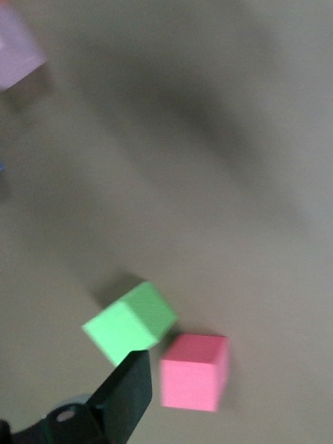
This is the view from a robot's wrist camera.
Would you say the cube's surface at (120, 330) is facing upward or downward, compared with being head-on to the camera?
Down
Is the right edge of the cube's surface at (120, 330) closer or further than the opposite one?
Closer
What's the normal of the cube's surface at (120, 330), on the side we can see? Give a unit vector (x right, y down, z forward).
x=-0.37, y=0.20, z=-0.91
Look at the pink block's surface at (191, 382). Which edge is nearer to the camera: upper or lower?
Upper
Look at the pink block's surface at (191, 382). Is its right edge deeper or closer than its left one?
Closer
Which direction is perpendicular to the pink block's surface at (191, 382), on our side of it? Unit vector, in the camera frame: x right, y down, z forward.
x=-0.39, y=0.18, z=-0.90
